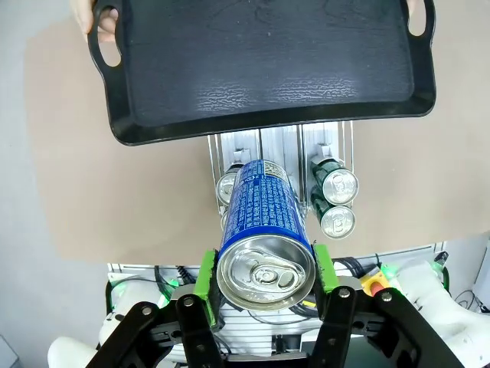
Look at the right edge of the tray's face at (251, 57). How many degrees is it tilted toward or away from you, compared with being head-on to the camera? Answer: 3° toward me
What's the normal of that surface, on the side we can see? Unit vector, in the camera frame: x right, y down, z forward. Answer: (-0.08, 0.31, -0.95)
